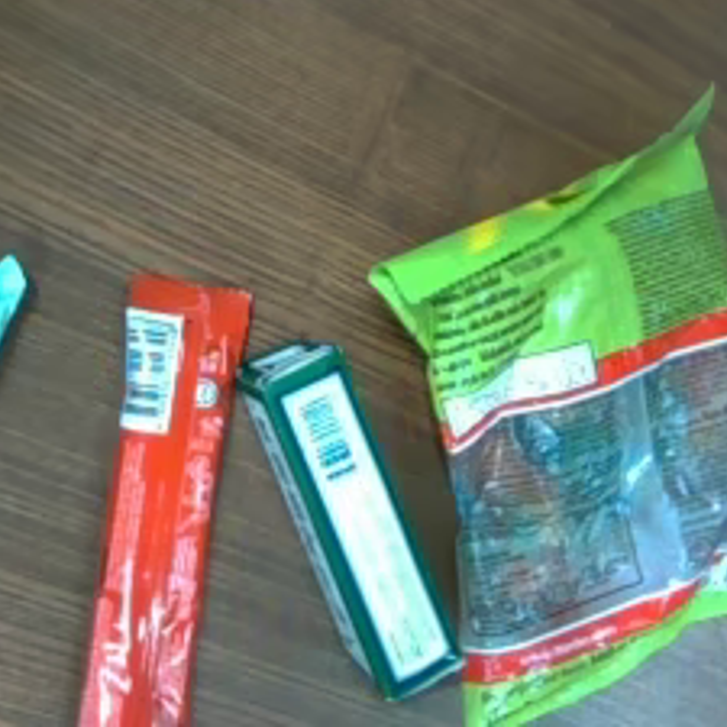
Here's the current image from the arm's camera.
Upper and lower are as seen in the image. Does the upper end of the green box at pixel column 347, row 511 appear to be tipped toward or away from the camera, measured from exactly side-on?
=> Toward.
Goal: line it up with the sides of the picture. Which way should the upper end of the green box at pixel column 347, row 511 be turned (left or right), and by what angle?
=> Turn it 21° right.
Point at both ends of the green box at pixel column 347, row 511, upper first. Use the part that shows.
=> column 284, row 347 and column 417, row 692
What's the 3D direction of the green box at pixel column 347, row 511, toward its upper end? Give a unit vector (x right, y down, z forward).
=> [-0.35, -0.91, -0.20]
